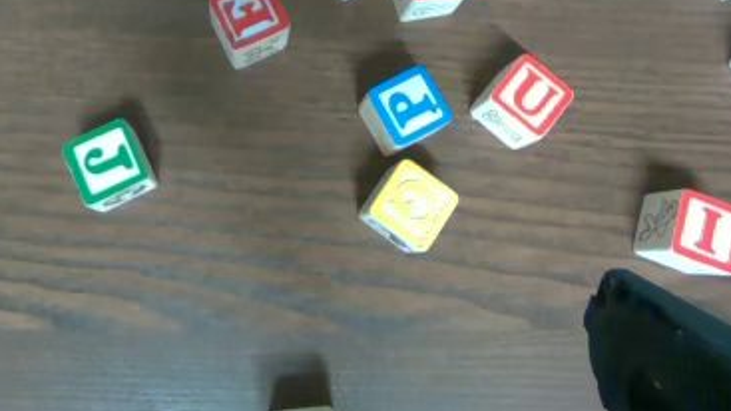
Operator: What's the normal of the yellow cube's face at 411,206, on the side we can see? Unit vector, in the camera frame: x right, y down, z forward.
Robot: x=0.18, y=-0.07, z=-0.98
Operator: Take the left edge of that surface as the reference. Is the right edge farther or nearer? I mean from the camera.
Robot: farther
